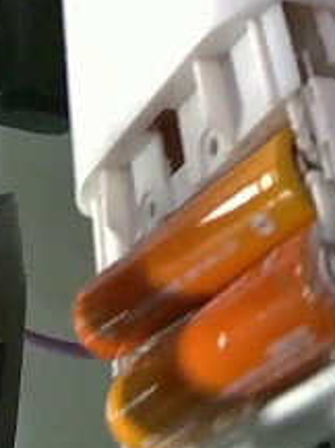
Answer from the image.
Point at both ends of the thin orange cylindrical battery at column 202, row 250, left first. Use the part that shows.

column 83, row 343 and column 312, row 163

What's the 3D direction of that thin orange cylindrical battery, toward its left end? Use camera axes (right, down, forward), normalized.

(-0.54, 0.43, 0.72)

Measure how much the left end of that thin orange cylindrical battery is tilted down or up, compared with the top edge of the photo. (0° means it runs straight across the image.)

down by 38°

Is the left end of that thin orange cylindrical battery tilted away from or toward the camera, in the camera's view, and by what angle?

away from the camera by 47°

